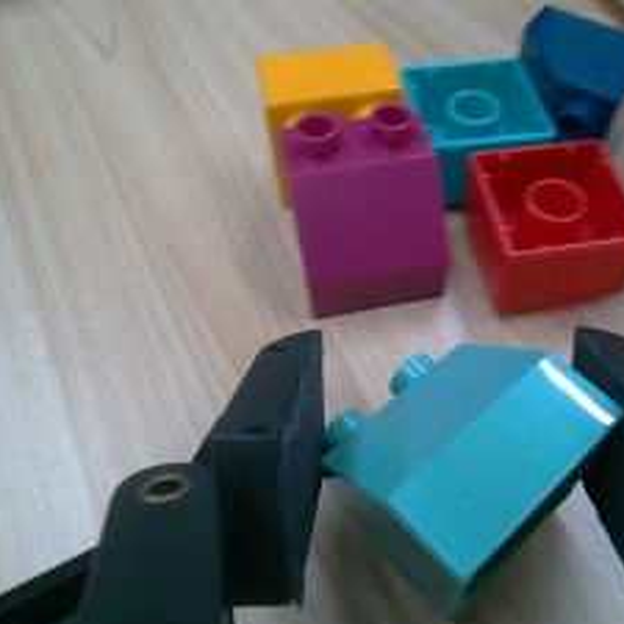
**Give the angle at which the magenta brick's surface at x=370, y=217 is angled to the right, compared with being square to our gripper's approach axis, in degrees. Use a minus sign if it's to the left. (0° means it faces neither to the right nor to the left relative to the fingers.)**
10

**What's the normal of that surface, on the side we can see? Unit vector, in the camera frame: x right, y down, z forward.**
x=0.04, y=0.18, z=-0.98

